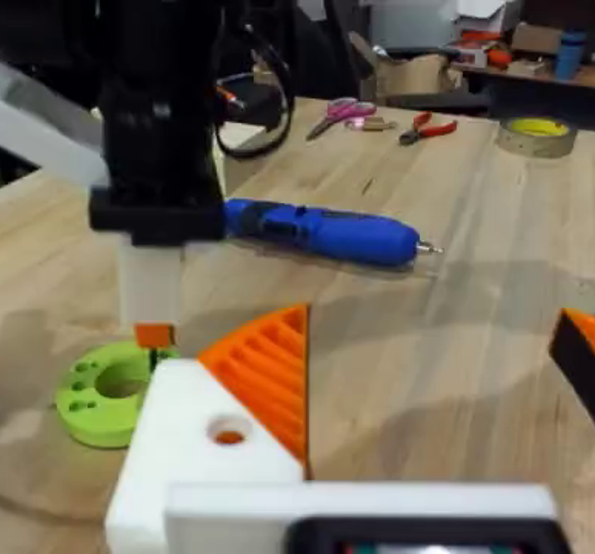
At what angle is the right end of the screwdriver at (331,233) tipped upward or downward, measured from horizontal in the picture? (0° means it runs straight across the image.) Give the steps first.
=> Ends: right (441,254); left (223,213)
Result: 11° down.
